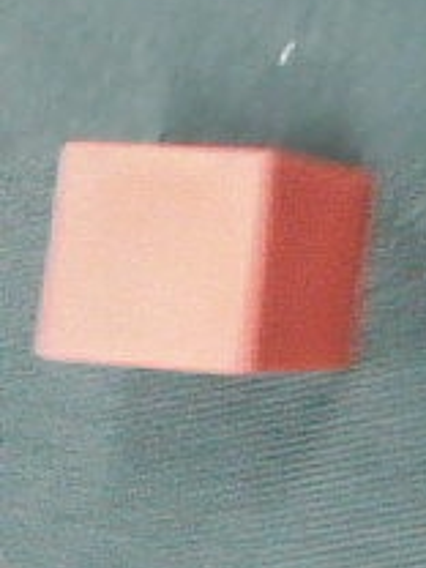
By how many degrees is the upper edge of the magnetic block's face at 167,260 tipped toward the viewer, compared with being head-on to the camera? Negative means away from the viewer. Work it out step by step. Normal (right, down, forward): (-0.51, -0.06, -0.86)
Result: -5
